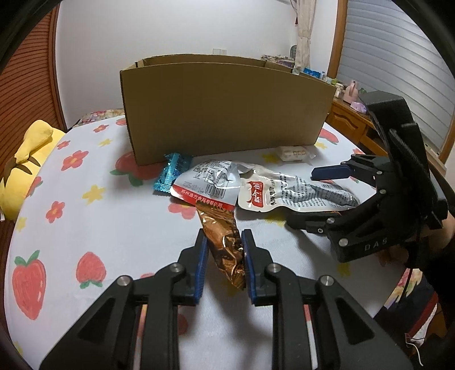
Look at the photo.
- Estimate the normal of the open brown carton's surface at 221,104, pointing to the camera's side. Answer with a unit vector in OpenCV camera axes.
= x=0.34, y=0.72, z=-0.61
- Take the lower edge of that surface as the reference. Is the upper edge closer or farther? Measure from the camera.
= closer
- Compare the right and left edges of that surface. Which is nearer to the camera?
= the left edge
